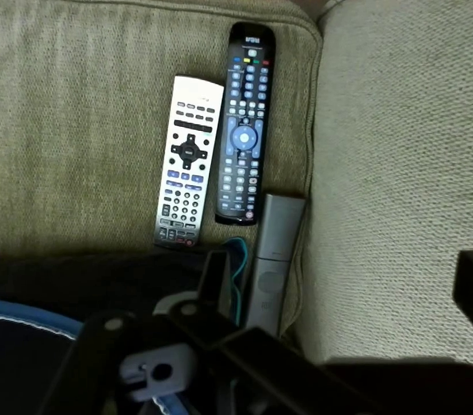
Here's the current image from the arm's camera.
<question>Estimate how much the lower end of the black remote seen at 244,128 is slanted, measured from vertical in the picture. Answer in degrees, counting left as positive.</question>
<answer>5</answer>
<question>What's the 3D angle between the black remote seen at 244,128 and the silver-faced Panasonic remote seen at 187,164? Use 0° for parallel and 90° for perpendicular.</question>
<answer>6 degrees</answer>
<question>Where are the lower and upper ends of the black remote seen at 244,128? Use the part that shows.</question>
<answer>236,224 and 253,23</answer>
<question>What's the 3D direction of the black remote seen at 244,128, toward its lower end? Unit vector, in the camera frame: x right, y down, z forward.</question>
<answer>x=-0.08, y=0.96, z=0.26</answer>
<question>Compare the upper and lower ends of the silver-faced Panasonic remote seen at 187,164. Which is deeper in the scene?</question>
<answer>the lower end</answer>
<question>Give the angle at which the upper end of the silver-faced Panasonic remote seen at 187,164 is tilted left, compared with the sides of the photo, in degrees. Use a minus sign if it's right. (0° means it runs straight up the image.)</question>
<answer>-7</answer>
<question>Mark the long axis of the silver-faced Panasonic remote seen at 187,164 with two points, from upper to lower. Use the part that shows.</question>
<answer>197,78 and 177,247</answer>
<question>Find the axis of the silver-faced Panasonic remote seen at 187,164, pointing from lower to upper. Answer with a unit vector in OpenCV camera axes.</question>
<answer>x=0.15, y=-0.93, z=-0.32</answer>
